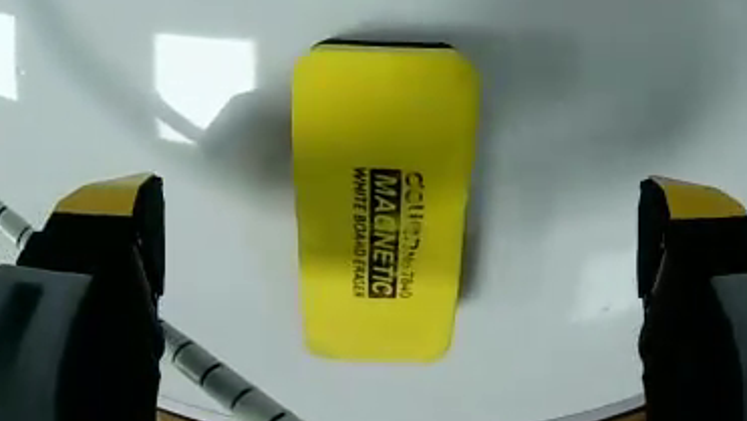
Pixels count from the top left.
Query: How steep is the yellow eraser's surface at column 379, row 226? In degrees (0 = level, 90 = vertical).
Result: 1 degree
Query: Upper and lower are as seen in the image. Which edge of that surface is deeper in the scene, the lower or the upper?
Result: Lower
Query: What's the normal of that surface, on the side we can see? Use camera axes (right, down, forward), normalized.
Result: (-0.02, 0.46, -0.89)
